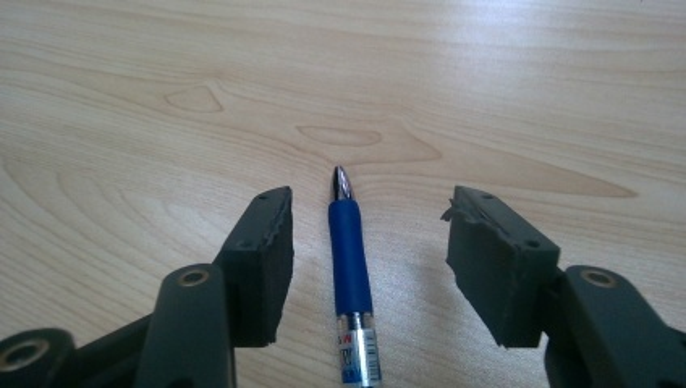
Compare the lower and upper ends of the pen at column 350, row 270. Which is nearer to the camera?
Lower
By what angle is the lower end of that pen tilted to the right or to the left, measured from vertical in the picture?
5° right
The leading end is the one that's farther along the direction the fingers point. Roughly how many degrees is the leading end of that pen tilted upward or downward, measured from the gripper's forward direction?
44° up
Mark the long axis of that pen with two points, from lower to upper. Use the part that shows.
column 361, row 387 and column 340, row 166
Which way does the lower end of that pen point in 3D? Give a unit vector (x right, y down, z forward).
[0.08, 0.88, -0.47]
